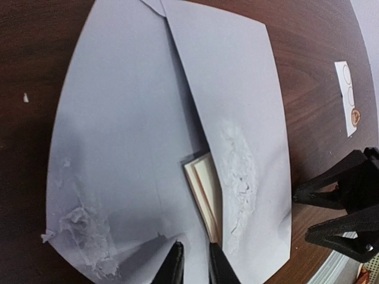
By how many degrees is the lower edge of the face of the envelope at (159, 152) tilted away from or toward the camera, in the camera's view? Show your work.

Normal (right, down, forward): [0.50, 0.00, -0.87]
Result: Away by 3°.

